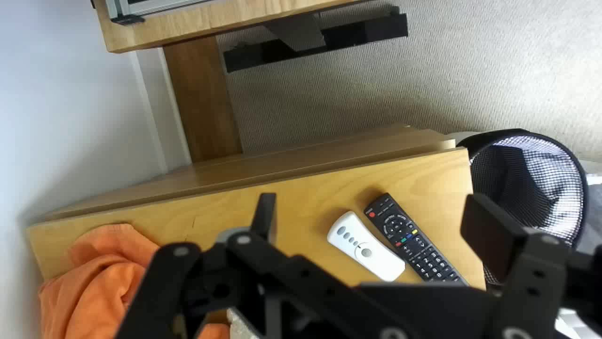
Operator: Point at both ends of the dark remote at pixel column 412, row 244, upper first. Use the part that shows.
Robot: column 372, row 202 and column 459, row 292
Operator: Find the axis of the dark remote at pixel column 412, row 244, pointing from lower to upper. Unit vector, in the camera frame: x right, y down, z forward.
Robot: [-0.69, -0.72, -0.03]
